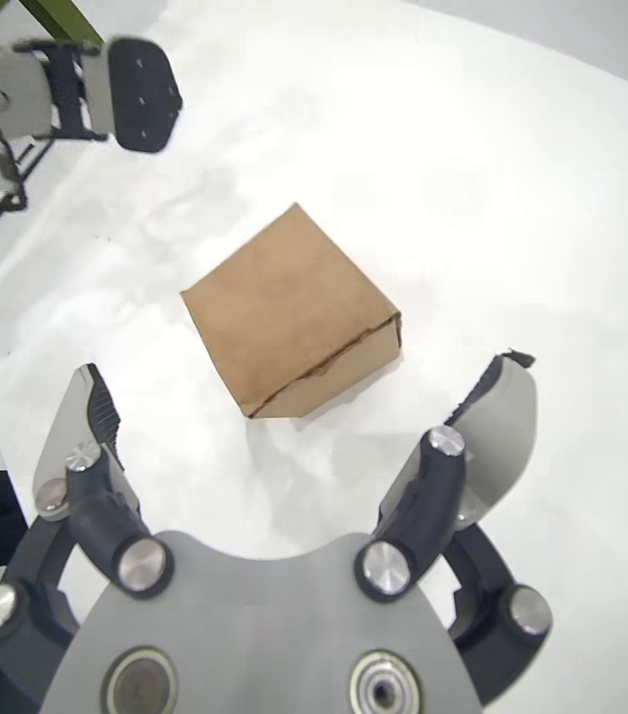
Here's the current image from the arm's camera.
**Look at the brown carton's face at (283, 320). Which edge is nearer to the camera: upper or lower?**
The lower edge

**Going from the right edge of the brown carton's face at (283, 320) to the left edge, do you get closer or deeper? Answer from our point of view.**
Deeper

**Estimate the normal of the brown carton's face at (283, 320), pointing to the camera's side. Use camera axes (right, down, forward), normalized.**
x=-0.26, y=-0.18, z=-0.95

